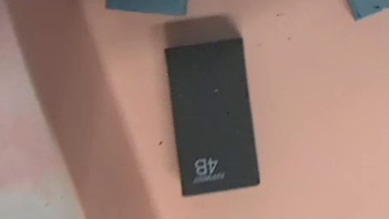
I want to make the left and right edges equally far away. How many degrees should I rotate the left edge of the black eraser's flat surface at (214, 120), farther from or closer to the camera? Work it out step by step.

Normal (right, down, forward): x=-0.08, y=0.12, z=-0.99
Result: turn it 3 degrees closer to the camera

